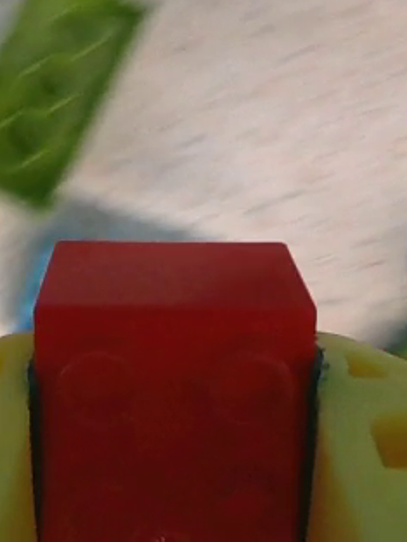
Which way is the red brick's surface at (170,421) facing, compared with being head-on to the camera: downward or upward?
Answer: Down.
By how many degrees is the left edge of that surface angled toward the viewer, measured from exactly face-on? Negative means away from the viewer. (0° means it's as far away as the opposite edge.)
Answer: 3
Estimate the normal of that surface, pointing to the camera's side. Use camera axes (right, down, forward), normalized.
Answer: (0.09, 0.26, -0.96)
